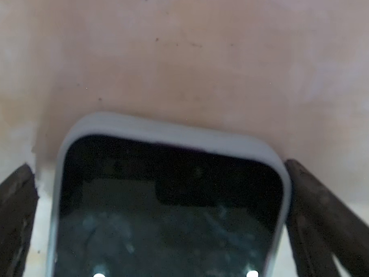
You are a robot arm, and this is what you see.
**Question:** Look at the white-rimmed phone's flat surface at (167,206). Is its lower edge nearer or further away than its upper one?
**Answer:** Further away.

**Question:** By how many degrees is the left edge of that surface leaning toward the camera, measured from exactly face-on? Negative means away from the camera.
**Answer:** 2

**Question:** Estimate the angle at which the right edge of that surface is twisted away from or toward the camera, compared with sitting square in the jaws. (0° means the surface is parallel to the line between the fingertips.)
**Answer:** 1° toward.

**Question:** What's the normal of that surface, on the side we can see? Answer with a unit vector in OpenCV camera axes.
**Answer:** (0.08, 0.53, -0.84)

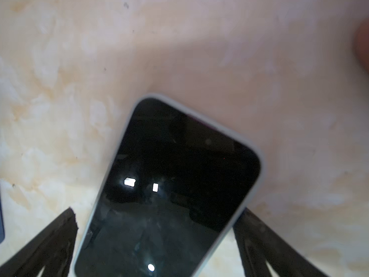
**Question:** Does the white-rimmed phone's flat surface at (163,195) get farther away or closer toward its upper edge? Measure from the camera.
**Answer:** Closer.

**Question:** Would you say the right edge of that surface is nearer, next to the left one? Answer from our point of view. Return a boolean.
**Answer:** True

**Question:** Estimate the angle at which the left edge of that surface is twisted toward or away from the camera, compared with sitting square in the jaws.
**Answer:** 17° away.

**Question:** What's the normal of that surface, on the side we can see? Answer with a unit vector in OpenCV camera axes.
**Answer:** (-0.10, 0.23, -0.97)

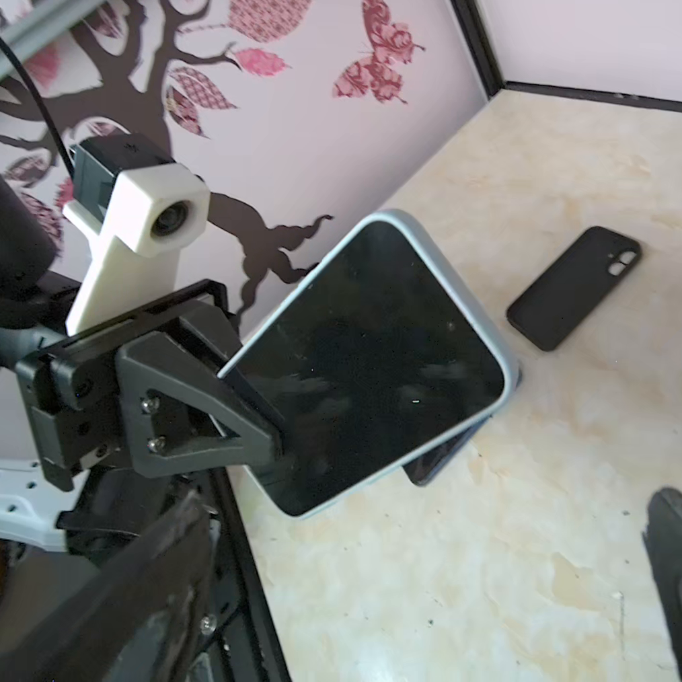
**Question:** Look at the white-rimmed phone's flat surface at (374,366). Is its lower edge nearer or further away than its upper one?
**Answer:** Further away.

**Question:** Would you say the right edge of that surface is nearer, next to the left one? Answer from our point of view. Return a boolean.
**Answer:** True

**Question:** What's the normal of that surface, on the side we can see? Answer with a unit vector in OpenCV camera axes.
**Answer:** (-0.57, 0.42, -0.70)

